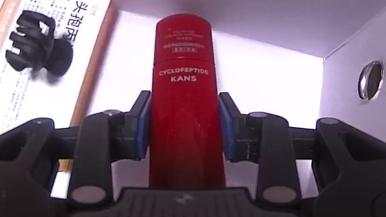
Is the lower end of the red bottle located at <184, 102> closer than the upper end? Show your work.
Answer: Ends: lower <190, 189>; upper <179, 14>
Axis, upper to lower (right, down, forward): (0.07, 0.86, -0.50)
Result: yes
